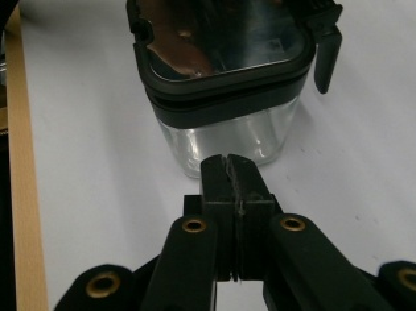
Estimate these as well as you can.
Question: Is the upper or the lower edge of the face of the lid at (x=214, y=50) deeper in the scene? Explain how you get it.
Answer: Normal (right, down, forward): x=-0.02, y=-0.43, z=-0.90
Result: the upper edge

